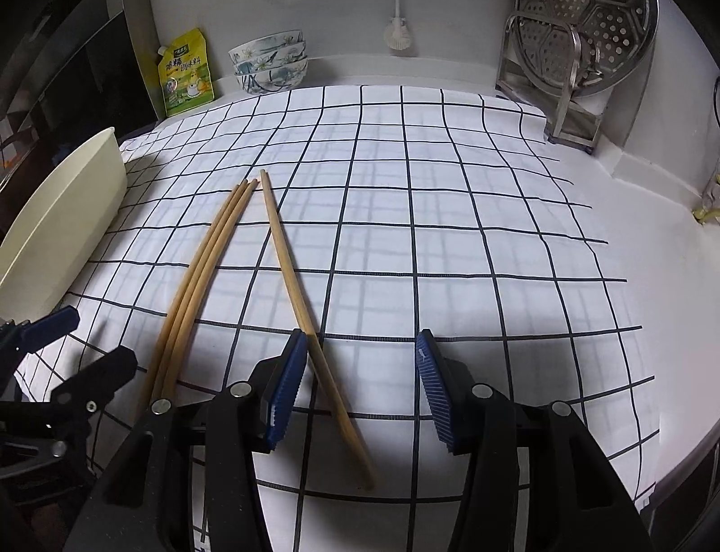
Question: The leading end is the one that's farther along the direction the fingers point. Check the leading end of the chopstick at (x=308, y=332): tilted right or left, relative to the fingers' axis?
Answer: left

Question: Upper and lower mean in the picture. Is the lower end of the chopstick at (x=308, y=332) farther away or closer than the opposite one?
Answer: closer

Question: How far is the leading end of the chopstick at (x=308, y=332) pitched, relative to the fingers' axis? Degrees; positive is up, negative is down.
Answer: 39

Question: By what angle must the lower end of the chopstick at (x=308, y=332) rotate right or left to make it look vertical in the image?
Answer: turn it 19 degrees left

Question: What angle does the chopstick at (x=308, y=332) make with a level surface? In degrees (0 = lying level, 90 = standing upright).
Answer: 0 degrees

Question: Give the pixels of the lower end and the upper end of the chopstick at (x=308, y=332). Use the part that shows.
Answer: (x=373, y=487) and (x=261, y=169)

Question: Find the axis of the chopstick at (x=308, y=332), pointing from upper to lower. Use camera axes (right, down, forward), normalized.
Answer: [0.38, 0.75, -0.54]

